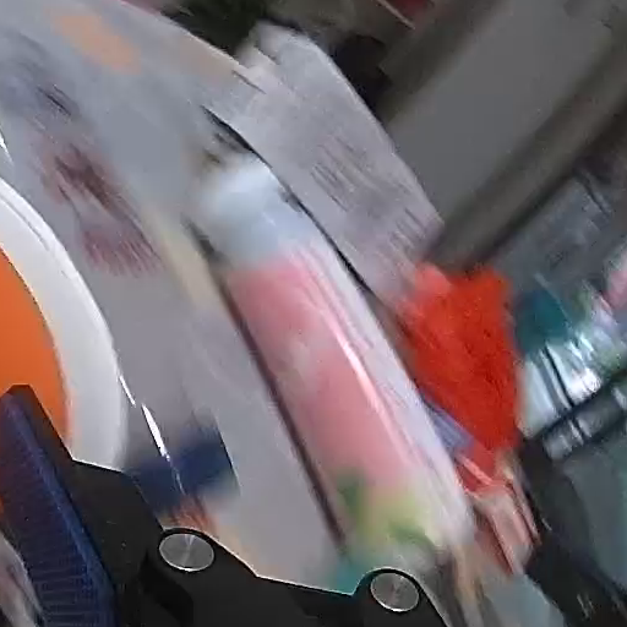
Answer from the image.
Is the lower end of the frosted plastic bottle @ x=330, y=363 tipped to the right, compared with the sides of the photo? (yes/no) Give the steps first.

Ends: lower x=419, y=567; upper x=217, y=168
Result: Yes.

